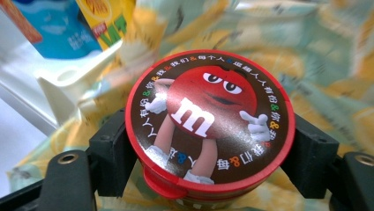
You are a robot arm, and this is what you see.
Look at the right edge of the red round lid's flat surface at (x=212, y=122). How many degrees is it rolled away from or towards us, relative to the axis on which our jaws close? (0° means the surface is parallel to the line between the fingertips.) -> 0 degrees.
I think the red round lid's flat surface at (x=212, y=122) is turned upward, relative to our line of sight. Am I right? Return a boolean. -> True
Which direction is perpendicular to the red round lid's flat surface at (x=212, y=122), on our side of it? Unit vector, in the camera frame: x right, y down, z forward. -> [0.01, -0.54, -0.84]
